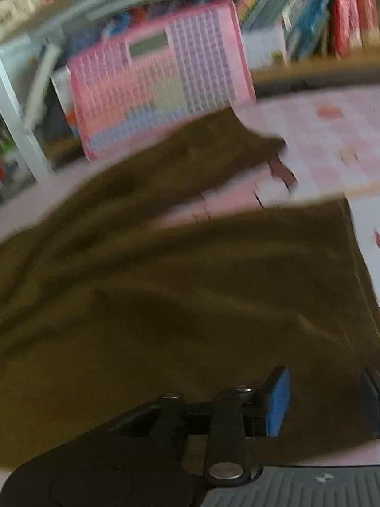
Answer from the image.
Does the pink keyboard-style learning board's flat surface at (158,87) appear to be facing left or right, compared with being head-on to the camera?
Left
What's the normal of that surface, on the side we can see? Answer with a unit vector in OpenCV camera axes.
x=-0.13, y=0.30, z=-0.94
